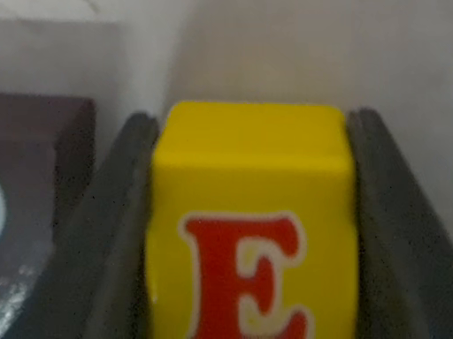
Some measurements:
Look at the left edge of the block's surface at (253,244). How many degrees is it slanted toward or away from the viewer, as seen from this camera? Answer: 0°
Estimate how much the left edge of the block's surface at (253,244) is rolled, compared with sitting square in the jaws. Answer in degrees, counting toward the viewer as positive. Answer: 0
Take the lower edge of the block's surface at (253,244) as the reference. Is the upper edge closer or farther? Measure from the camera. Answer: Closer
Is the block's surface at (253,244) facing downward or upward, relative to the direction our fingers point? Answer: Up
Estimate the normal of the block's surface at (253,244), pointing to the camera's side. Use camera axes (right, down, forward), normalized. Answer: [-0.04, 0.38, -0.92]
